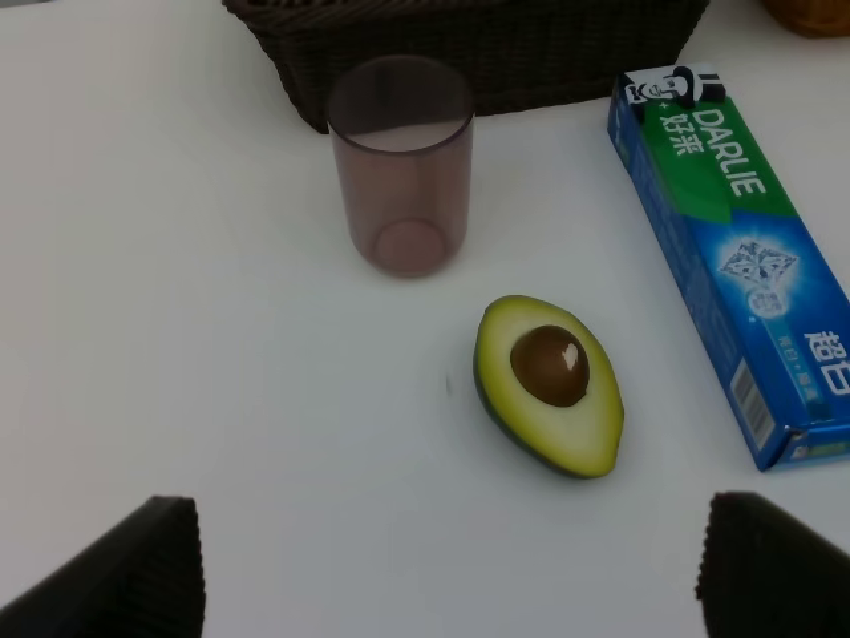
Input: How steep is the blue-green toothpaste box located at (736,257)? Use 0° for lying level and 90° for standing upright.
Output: 1°
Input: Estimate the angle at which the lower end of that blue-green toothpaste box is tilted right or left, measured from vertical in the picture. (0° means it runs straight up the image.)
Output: right by 24°
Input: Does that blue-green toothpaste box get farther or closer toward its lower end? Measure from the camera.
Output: closer
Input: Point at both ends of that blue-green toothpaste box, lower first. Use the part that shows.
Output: (827,461) and (650,61)
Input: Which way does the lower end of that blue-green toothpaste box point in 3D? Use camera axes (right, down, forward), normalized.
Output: (0.13, 0.82, -0.55)
